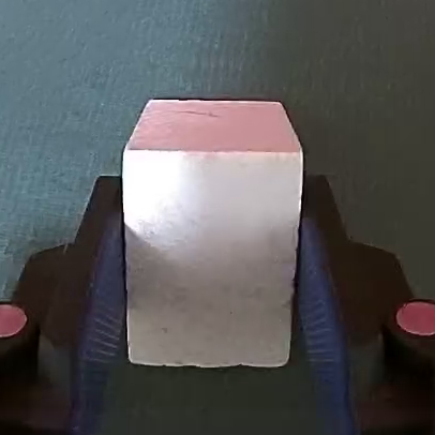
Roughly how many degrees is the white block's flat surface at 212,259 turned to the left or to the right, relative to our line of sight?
3° left

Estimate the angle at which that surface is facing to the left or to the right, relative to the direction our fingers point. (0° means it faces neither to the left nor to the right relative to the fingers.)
3° left

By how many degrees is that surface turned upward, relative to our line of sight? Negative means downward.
-27

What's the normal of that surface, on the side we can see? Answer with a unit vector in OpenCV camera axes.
x=-0.04, y=0.39, z=-0.92

